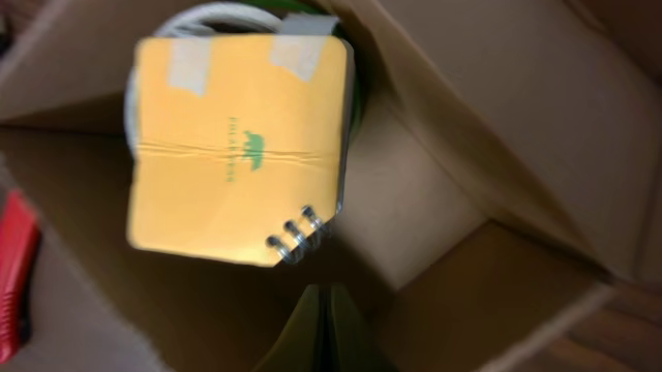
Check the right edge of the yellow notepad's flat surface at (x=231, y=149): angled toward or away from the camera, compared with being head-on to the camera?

toward

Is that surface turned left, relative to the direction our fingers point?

yes

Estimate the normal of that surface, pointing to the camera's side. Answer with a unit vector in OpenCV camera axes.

(-0.14, 0.05, -0.99)

